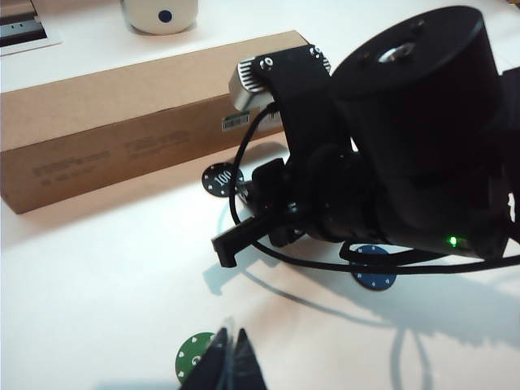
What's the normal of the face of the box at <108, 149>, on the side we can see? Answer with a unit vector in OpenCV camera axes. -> x=0.46, y=0.73, z=-0.52
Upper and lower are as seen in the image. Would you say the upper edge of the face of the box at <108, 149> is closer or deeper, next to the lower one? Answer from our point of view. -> closer
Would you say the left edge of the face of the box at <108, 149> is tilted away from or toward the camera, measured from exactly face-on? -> toward
